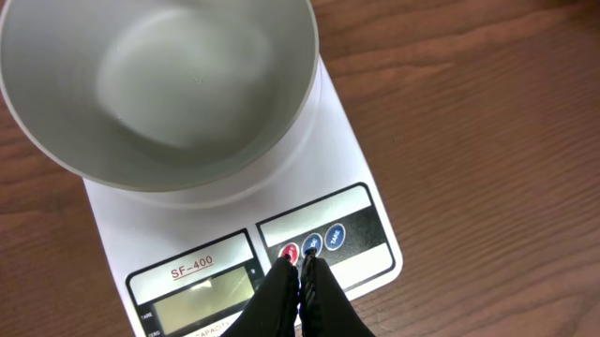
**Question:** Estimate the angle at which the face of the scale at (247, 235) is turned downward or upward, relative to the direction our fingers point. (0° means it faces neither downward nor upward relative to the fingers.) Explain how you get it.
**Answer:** Normal (right, down, forward): x=0.13, y=-0.07, z=-0.99
Fingers: x=0.01, y=-0.44, z=0.90
Result: up by 30 degrees

